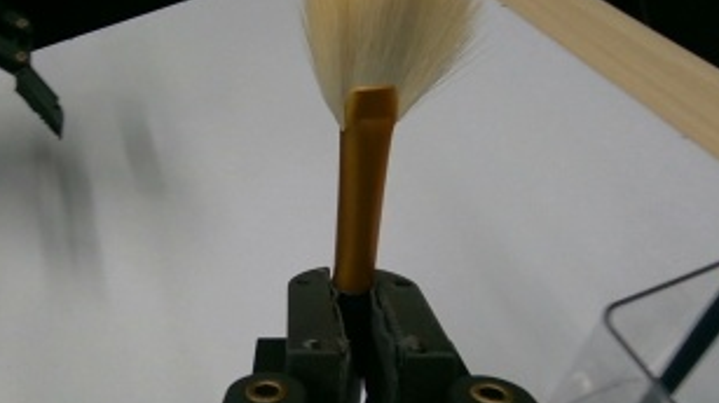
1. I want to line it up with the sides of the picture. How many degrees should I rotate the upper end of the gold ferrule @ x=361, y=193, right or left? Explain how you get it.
Ends: upper x=371, y=86; lower x=352, y=294
Result: Turn it 5° left.
